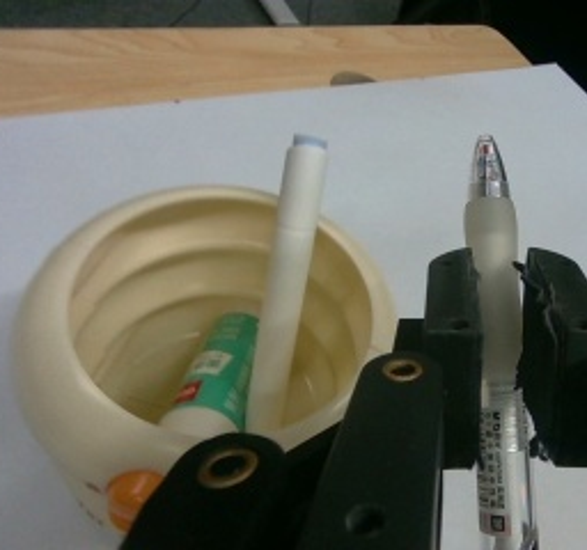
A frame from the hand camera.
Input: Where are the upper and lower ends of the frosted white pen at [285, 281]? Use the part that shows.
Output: [311, 136] and [259, 432]
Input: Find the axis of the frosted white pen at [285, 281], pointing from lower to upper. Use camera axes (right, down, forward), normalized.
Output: x=0.16, y=-0.93, z=-0.33
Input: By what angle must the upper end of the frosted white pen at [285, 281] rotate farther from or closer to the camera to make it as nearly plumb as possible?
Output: Turn it closer to the camera by 35°
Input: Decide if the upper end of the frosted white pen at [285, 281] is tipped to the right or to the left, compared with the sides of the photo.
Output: Right
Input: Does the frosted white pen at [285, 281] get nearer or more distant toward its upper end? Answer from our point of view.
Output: Nearer
